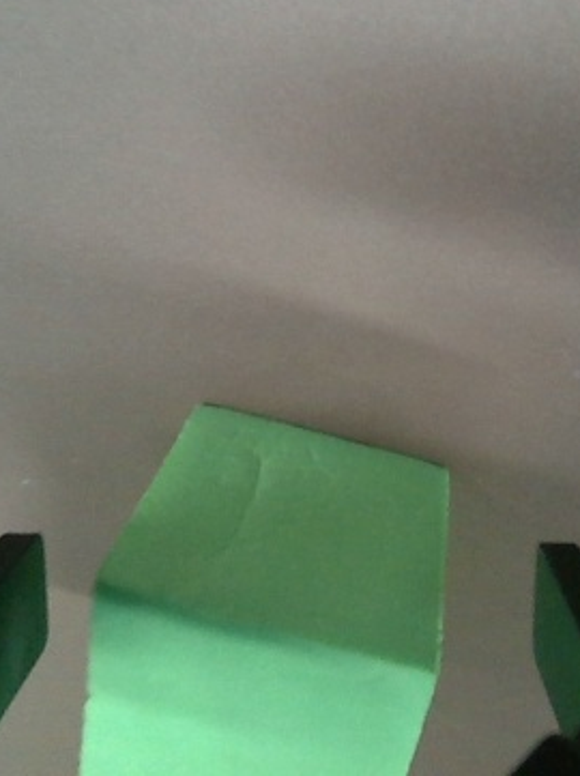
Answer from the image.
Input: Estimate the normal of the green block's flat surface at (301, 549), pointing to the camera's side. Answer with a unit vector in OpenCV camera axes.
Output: x=0.17, y=-0.84, z=-0.52
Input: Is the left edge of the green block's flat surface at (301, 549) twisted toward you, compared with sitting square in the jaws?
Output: yes
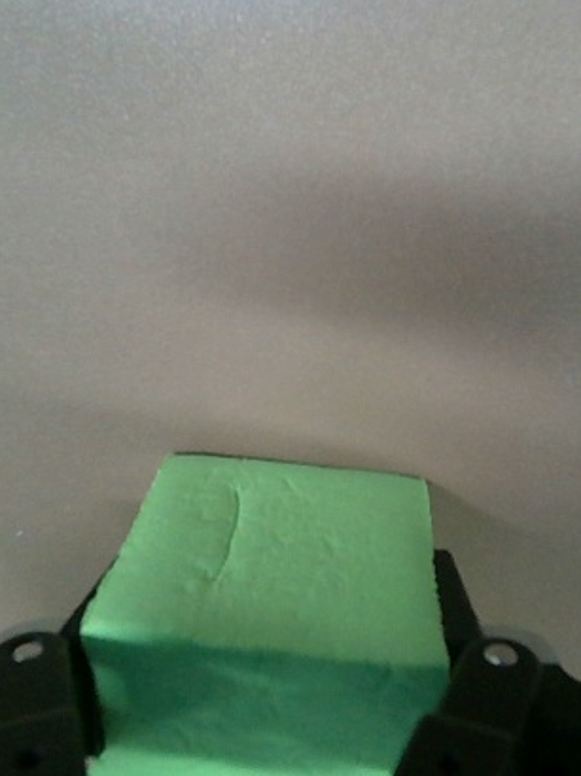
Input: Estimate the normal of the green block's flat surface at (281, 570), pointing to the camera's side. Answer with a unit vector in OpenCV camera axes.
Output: x=0.08, y=-0.91, z=-0.41
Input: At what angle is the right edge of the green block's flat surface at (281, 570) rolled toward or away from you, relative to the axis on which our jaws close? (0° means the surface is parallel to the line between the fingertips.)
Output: 7 deg away from me
